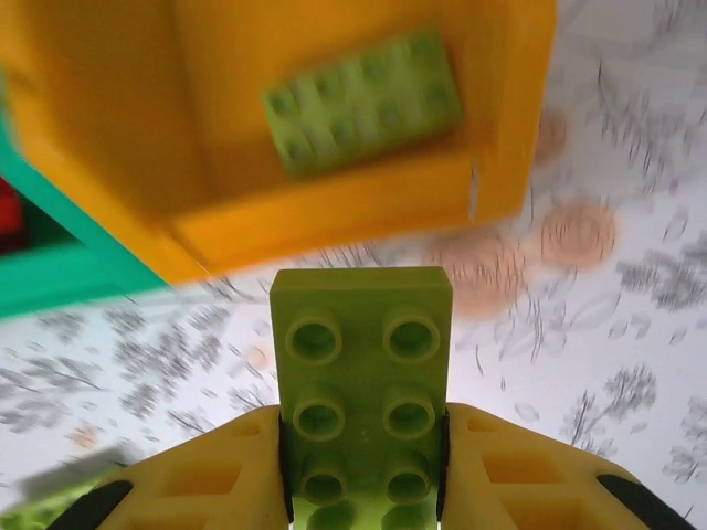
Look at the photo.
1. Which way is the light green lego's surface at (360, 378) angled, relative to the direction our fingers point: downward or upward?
Up.
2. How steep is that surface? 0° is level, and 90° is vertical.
10 degrees.
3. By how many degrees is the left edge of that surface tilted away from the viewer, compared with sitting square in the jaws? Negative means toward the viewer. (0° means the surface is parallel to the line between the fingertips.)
0
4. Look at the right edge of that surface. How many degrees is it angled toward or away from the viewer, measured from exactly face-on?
0 degrees.
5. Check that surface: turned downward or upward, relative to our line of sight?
Down.
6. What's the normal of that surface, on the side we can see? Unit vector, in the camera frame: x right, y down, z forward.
x=-0.01, y=0.25, z=-0.97
